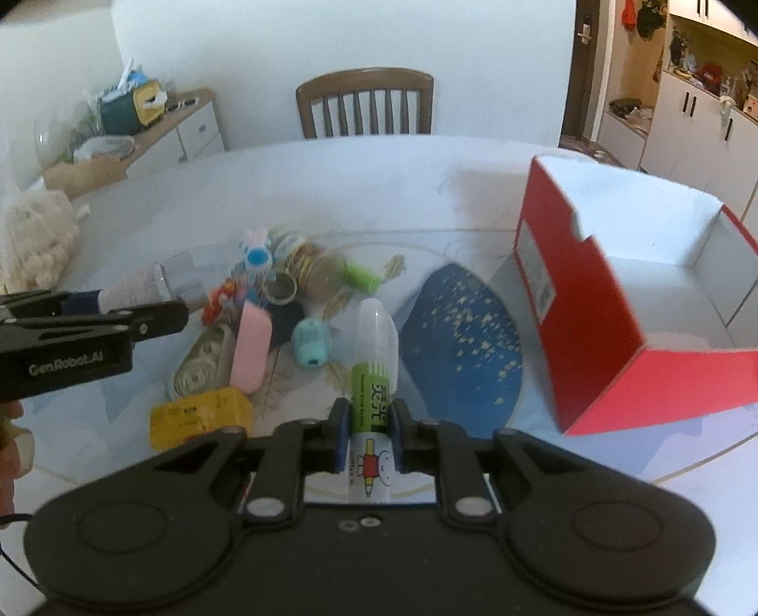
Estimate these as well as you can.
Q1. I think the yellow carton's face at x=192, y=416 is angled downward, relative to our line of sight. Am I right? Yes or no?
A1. no

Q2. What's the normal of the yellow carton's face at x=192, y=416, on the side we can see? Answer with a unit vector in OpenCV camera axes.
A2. x=-0.05, y=-0.67, z=-0.74

